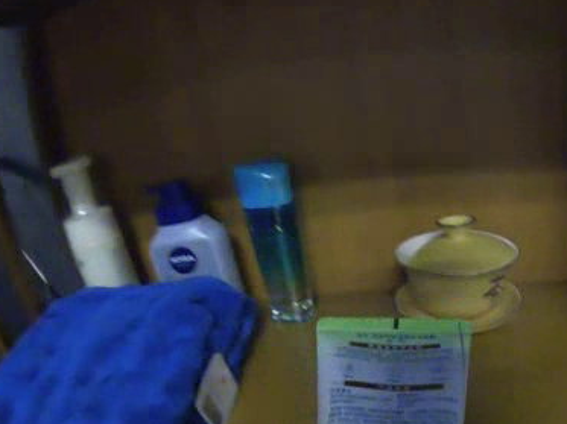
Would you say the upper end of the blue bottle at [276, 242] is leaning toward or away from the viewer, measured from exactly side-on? Toward
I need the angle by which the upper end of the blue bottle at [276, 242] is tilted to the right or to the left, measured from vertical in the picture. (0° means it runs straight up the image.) 14° left
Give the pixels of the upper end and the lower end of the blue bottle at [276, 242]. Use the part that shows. [257, 162] and [297, 322]
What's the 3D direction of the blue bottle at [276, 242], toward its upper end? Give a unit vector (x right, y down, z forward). (-0.20, -0.94, -0.27)
